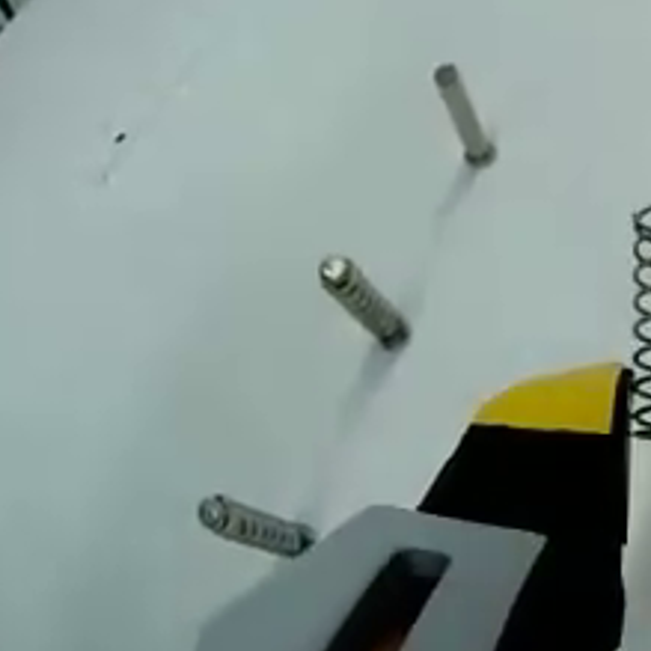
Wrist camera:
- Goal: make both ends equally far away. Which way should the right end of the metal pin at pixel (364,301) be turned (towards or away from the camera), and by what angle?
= turn it towards the camera by 52 degrees
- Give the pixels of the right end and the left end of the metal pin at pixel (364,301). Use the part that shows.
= (405,340) and (324,261)
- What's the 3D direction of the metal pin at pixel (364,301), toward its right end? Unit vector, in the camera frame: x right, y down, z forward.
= x=0.50, y=0.41, z=0.76
